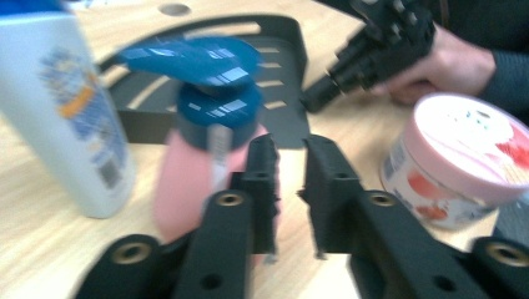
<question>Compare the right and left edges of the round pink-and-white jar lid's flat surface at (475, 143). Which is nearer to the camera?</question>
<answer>The left edge</answer>
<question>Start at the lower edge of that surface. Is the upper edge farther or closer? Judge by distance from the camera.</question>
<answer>Farther</answer>
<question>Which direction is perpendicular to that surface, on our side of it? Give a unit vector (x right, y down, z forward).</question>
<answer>[0.08, -0.65, -0.75]</answer>
